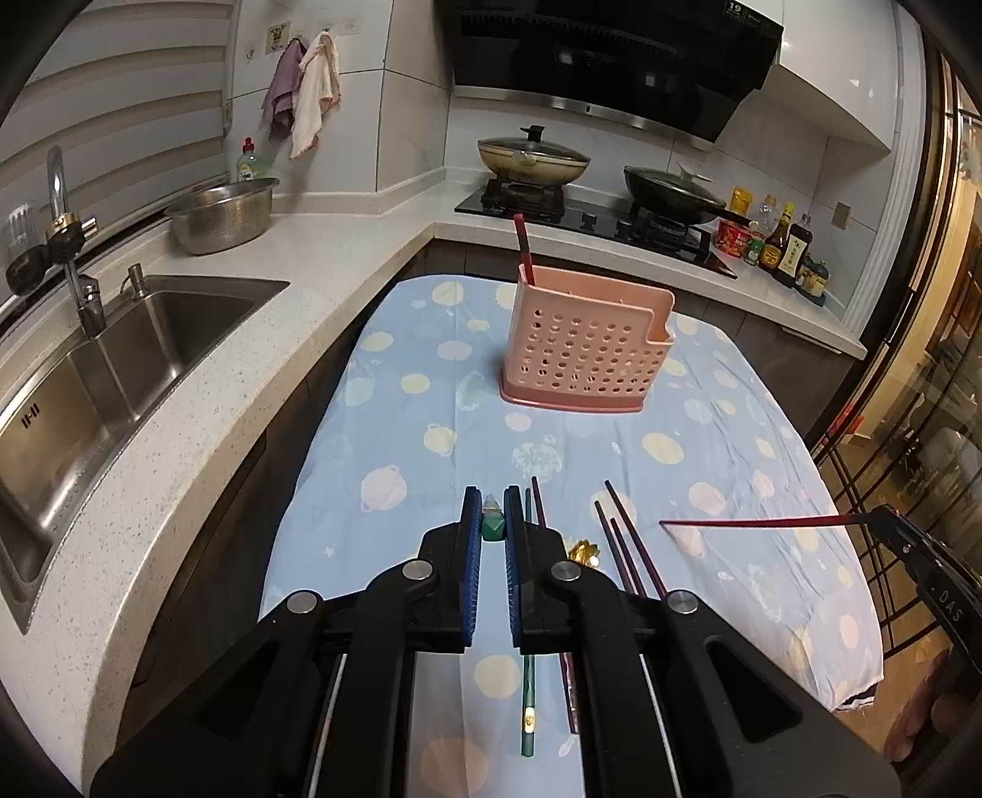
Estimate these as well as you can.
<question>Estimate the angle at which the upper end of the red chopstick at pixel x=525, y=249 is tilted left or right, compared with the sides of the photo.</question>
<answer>11 deg left.</answer>
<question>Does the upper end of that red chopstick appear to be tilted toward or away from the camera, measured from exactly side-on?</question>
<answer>Toward.</answer>
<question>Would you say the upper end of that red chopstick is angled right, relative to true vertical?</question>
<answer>No.</answer>
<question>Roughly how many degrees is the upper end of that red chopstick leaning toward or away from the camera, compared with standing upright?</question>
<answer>18 deg toward.</answer>
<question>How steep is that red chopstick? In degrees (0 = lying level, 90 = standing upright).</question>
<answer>65 deg.</answer>
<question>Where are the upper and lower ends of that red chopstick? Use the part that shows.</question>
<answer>x=517, y=213 and x=531, y=286</answer>
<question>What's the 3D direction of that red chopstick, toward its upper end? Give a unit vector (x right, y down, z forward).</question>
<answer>[-0.21, -0.53, -0.82]</answer>
